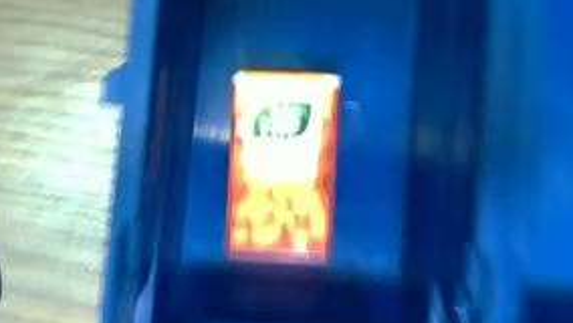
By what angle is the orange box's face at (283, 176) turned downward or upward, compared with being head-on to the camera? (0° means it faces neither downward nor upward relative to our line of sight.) down by 7 degrees
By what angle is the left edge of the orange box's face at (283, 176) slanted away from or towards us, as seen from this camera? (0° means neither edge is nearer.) towards by 1 degree
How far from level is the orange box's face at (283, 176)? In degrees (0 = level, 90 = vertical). 0 degrees
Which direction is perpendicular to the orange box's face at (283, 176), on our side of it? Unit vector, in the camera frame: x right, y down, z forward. [0.02, 0.09, -1.00]
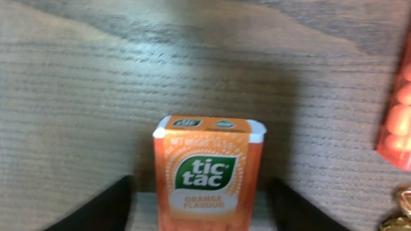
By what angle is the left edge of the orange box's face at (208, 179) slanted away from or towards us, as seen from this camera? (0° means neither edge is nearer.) towards by 4 degrees
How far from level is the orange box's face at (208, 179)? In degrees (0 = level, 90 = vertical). 3 degrees
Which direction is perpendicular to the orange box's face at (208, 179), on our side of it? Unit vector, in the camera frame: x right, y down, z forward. [0.04, 0.30, -0.95]
